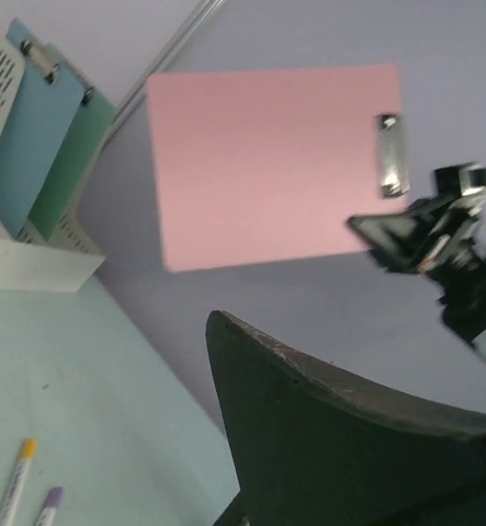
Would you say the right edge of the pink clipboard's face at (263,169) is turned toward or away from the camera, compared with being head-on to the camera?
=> Away from the camera.
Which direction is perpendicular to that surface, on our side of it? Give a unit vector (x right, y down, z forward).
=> (0.44, -0.02, -0.90)
